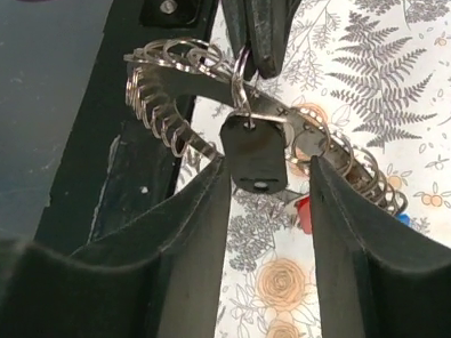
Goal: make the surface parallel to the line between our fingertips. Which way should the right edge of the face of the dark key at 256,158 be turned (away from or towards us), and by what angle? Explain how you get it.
Normal (right, down, forward): [-0.16, 0.75, -0.64]
Line between the fingertips: [0.99, 0.01, -0.11]
Result: turn it away from us by 4 degrees
